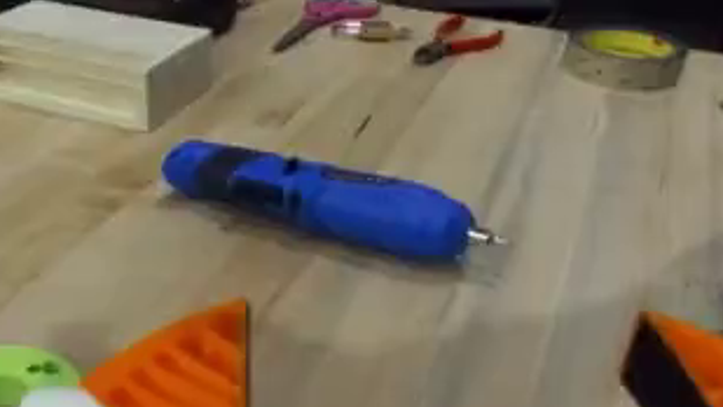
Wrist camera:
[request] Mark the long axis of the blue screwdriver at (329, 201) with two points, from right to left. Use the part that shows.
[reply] (499, 246) and (165, 157)
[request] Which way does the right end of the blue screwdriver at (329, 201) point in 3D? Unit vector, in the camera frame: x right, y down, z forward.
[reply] (0.92, 0.25, -0.31)
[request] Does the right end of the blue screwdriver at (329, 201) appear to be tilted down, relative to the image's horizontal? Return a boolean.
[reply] true
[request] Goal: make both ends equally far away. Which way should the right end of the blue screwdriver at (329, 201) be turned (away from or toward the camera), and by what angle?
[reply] turn it 21 degrees away from the camera
